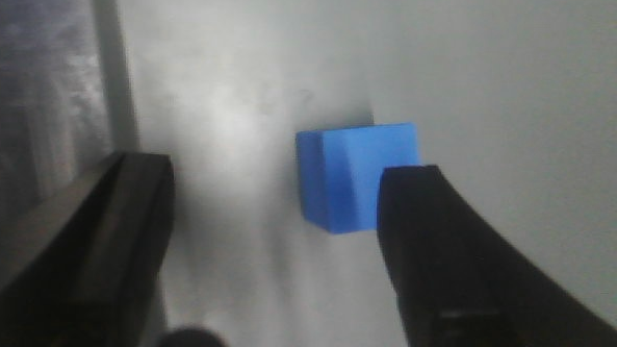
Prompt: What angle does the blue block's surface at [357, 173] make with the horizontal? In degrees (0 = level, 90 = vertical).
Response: 3°.

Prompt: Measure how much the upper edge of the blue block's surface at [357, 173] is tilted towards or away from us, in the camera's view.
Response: Towards us by 4°.

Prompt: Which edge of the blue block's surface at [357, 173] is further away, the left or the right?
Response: The right edge.

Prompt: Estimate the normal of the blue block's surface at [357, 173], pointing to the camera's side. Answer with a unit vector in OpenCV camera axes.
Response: [0.23, 0.07, -0.97]

